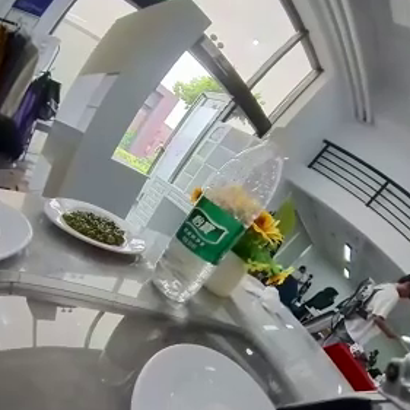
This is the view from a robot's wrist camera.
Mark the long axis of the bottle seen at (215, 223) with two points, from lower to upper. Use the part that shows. (163, 294) and (276, 147)
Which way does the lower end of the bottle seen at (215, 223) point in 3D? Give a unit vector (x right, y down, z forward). (-0.60, 0.80, -0.04)
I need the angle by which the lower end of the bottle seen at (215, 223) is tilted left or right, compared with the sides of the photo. Left by 38°
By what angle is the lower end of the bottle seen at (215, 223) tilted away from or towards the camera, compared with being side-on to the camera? Towards by 1°
